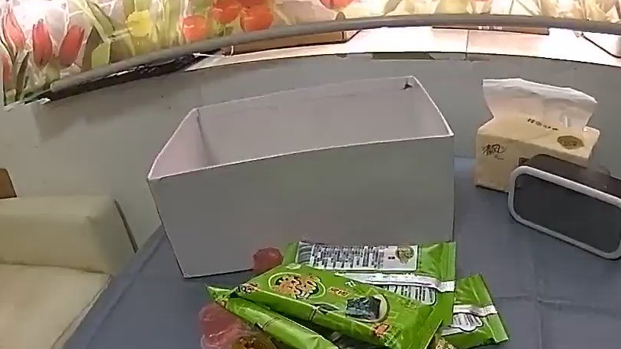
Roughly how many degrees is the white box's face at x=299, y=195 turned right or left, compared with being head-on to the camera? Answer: 2 degrees left
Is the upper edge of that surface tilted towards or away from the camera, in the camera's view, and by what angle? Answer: 29 degrees towards
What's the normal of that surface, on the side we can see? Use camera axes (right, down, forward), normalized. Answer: (-0.01, 0.44, -0.90)
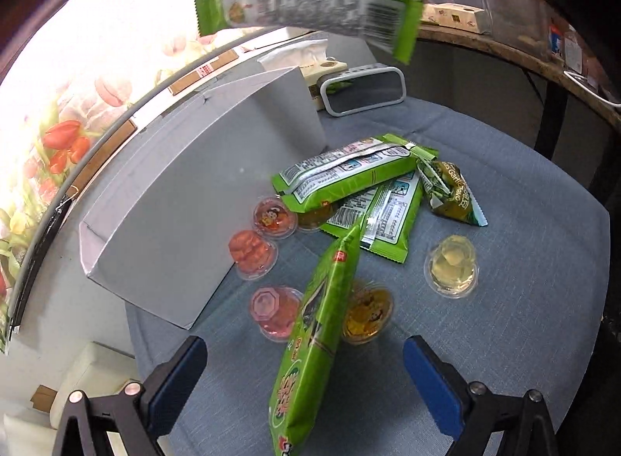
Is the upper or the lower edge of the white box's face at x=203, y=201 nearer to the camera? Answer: Upper
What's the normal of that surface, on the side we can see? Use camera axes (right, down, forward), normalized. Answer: (0.80, 0.26, -0.54)
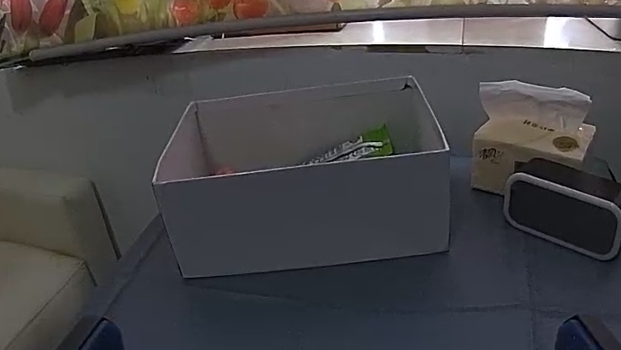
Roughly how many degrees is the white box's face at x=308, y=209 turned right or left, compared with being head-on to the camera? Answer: 1 degree right
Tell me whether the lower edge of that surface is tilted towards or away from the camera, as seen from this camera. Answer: Away
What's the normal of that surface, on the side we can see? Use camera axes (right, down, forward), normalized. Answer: (0.02, 0.49, -0.87)
